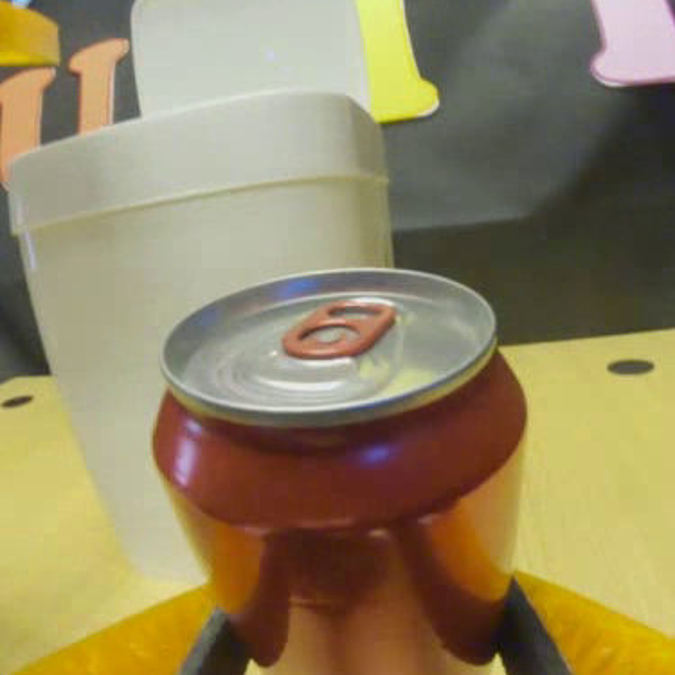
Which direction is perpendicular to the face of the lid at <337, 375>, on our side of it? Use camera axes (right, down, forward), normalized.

x=-0.12, y=-0.86, z=-0.50

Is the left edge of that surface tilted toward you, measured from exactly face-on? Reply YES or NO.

NO

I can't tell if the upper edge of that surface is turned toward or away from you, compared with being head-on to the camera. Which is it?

away

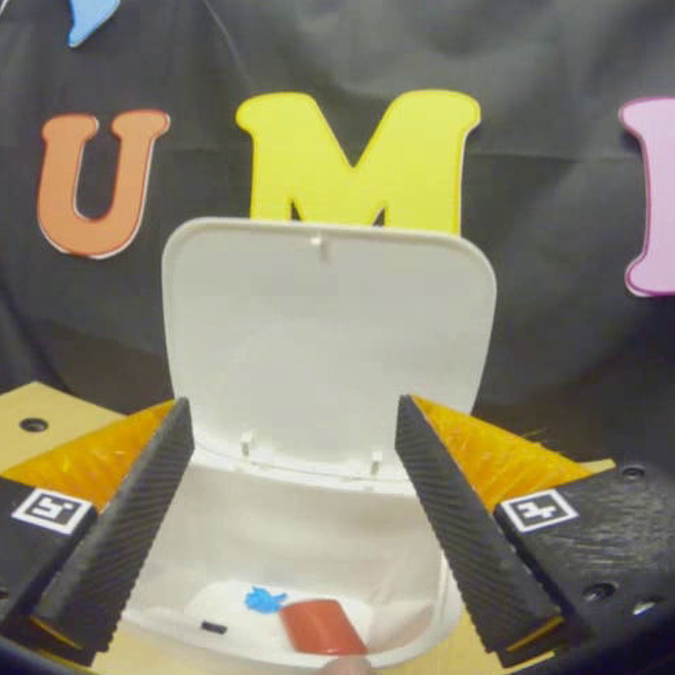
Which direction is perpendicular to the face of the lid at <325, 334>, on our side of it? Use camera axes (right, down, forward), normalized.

x=-0.16, y=0.40, z=-0.90

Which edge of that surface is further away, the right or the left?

left

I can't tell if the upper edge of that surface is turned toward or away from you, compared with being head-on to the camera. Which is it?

toward

